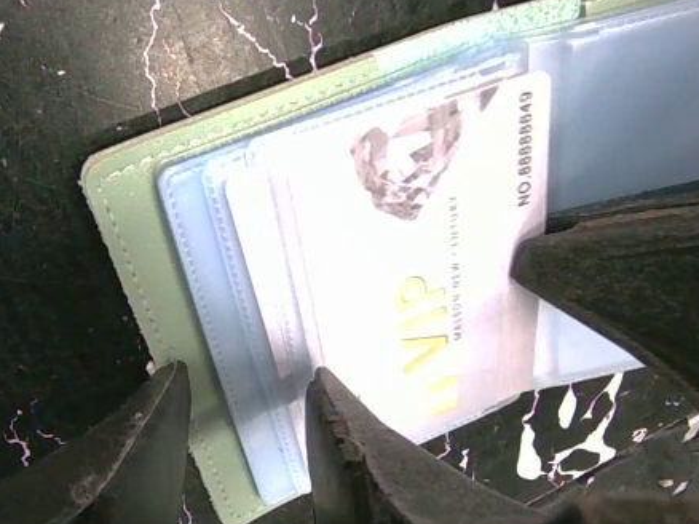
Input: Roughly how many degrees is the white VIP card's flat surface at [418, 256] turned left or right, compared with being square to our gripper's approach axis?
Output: 19° right.
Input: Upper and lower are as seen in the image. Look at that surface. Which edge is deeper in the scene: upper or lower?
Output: Lower.
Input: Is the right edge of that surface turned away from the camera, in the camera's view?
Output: Yes.
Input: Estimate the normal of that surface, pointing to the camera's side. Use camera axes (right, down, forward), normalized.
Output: [0.42, 0.39, -0.82]
